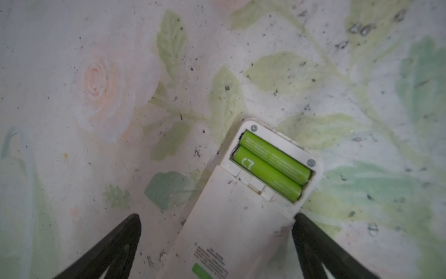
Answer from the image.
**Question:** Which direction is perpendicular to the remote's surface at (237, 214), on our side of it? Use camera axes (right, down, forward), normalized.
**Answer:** (-0.24, 0.01, -0.97)

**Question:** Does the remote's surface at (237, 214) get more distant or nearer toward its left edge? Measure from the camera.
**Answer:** More distant

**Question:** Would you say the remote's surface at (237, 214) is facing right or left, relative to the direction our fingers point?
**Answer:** Left

